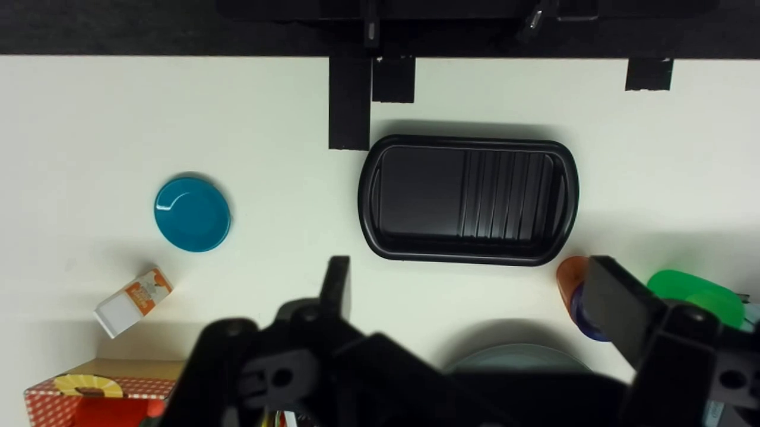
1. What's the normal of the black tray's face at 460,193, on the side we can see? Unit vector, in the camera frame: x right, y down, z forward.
(-0.07, 0.30, -0.95)
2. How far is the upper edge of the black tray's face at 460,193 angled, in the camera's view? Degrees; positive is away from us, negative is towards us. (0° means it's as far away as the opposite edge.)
-15
